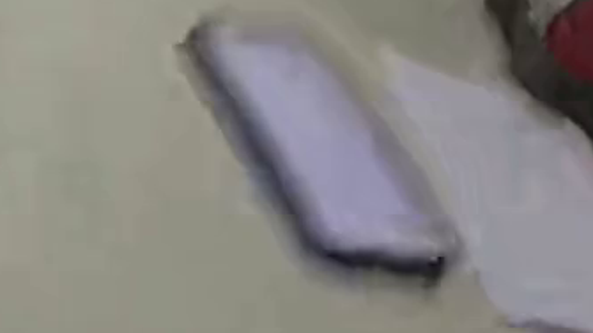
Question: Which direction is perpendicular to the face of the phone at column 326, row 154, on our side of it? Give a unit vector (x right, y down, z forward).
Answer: (0.46, -0.77, -0.45)

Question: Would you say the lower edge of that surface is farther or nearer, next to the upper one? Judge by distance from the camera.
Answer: Nearer

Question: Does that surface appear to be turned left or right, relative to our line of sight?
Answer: Right

